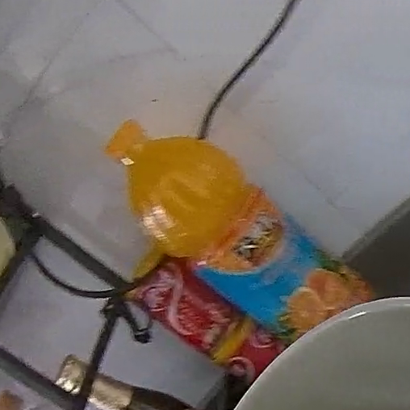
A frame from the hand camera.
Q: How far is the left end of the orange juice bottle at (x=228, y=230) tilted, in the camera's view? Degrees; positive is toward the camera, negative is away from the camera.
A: 6
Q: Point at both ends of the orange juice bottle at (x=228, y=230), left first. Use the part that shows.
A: (x=116, y=130) and (x=345, y=329)
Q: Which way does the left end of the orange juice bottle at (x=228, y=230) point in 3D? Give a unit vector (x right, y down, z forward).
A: (-0.76, -0.64, -0.04)
